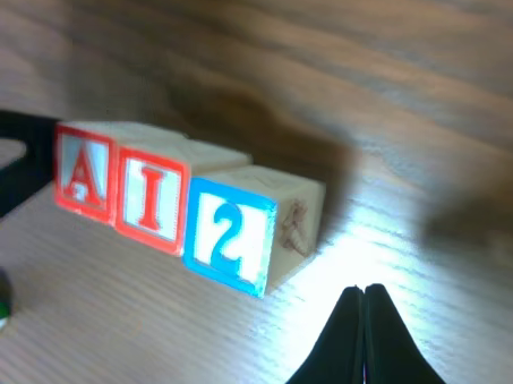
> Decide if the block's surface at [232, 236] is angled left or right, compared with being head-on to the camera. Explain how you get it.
Normal (right, down, forward): (-0.57, 0.16, -0.81)
Result: left
